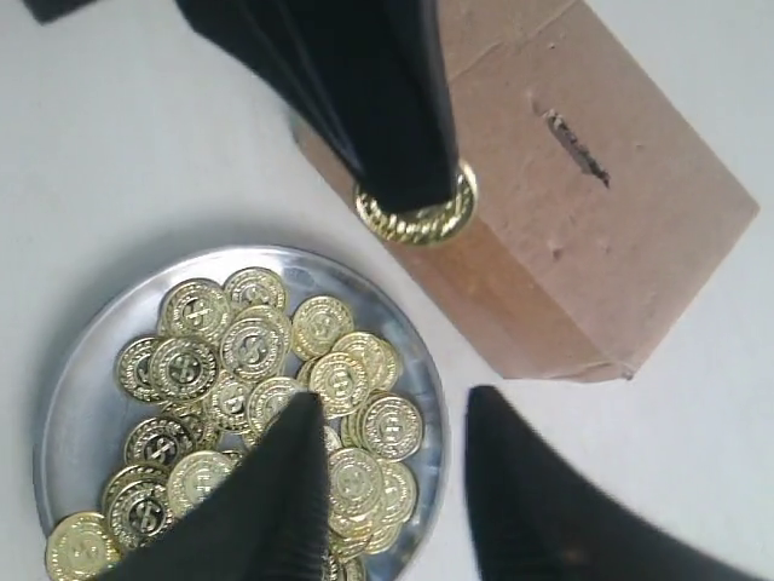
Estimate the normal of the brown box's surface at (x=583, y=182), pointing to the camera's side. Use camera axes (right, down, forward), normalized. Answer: x=0.29, y=-0.16, z=-0.94
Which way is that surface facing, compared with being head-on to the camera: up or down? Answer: up
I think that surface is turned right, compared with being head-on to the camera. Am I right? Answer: yes
